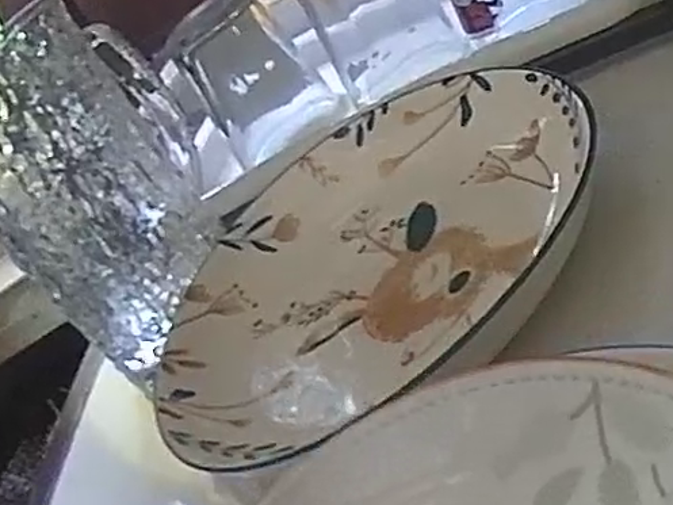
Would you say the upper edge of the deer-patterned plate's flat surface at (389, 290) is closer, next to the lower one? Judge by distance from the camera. no
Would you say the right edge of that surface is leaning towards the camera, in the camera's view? yes
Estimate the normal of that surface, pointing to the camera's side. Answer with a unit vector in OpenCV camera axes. [-0.57, -0.68, -0.46]
